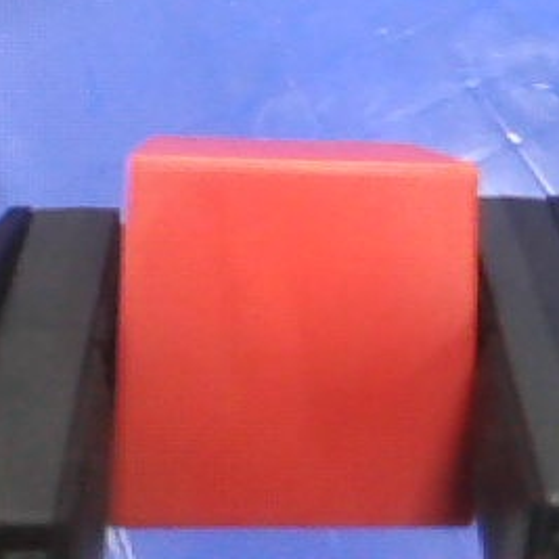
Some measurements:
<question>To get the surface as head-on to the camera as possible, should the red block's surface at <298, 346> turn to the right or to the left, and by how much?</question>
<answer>turn it to the left by 3 degrees</answer>
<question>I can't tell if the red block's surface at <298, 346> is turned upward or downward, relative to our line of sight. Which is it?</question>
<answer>downward</answer>
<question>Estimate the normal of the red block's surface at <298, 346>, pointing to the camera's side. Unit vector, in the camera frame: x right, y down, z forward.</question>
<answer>(0.02, 0.29, -0.96)</answer>
